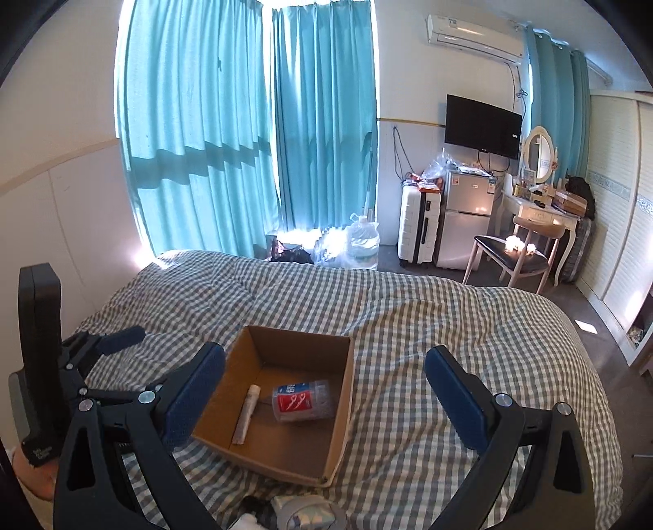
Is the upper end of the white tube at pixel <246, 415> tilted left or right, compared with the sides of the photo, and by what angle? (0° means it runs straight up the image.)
right by 19°
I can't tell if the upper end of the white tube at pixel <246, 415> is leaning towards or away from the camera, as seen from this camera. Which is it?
away
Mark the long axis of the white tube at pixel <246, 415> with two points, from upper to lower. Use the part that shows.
<256, 385> and <236, 445>
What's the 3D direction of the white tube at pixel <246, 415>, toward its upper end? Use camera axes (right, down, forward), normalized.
(0.16, -0.61, 0.78)
